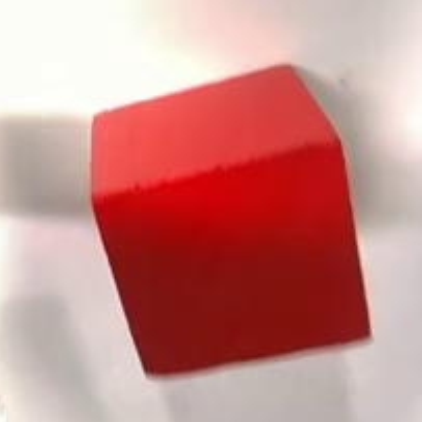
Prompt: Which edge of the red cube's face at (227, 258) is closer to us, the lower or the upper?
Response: upper

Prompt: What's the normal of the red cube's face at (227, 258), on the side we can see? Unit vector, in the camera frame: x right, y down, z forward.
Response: [0.13, 0.43, -0.89]

